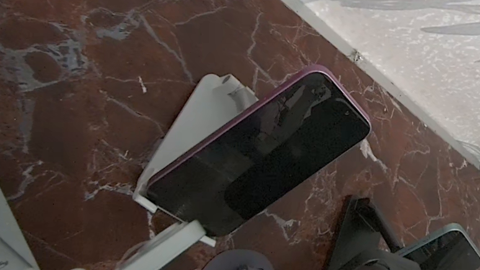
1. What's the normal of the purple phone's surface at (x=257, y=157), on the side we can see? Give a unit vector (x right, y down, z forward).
(-0.03, 0.62, -0.78)
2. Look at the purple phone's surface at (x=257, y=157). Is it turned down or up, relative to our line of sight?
Down.
